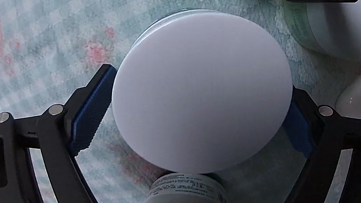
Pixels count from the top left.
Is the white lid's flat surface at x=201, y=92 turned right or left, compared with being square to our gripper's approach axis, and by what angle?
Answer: 5° right
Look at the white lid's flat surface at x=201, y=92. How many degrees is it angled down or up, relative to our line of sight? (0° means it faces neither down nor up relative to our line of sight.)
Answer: 23° down
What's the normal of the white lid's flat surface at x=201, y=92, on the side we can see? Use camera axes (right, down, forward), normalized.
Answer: (0.04, 0.43, -0.90)
